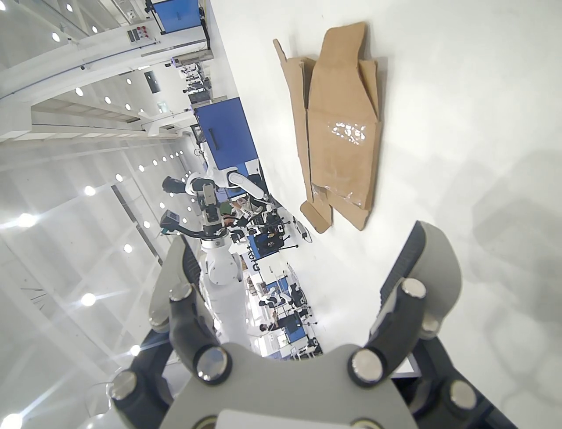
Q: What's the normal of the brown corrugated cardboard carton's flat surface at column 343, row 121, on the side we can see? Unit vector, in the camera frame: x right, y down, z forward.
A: x=-0.89, y=0.33, z=-0.31
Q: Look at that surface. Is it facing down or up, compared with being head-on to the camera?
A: Down
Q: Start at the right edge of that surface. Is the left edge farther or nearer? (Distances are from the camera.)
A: Farther
